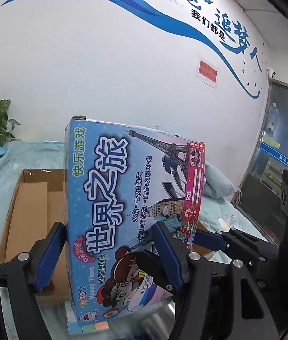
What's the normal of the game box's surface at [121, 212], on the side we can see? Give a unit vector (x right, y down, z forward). x=0.56, y=0.07, z=-0.82
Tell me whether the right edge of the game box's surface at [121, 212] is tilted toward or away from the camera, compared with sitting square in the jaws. Away from the camera.
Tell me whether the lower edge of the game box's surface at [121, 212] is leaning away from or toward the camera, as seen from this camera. Away from the camera.
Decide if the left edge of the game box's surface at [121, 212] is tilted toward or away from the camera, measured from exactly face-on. Toward the camera.
